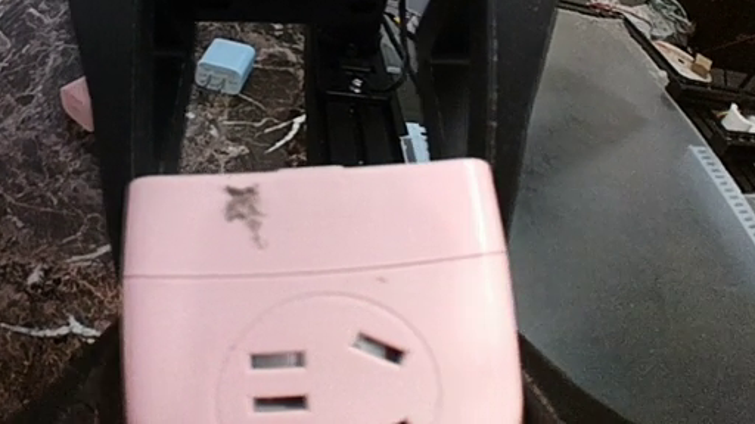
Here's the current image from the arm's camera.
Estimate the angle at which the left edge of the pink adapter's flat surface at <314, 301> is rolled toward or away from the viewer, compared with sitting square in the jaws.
toward by 2 degrees
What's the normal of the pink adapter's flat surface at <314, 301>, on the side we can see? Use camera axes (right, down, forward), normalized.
[0.15, -0.23, -0.96]
